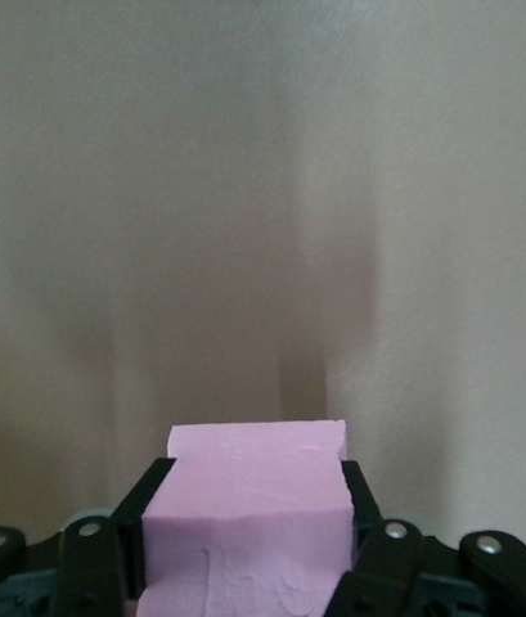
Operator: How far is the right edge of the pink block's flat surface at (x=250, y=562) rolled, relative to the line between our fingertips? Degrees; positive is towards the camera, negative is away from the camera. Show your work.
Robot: Normal (right, down, forward): x=0.01, y=0.07, z=-1.00
Line between the fingertips: x=1.00, y=-0.02, z=-0.05
Result: -4
